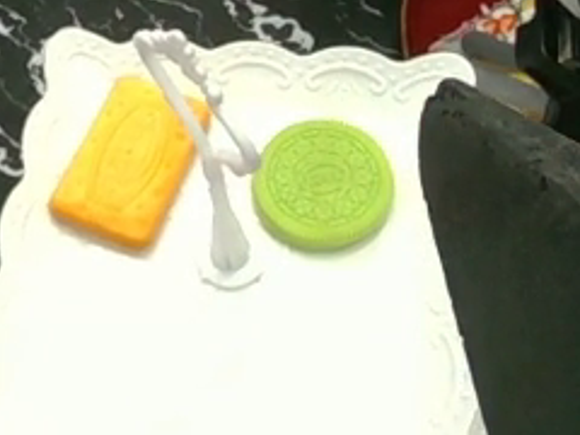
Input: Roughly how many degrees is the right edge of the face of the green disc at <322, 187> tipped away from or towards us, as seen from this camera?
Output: 2 degrees away.
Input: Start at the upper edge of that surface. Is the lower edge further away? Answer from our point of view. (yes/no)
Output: No.
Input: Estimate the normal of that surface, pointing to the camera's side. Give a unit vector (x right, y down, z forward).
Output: (0.00, -0.43, -0.90)
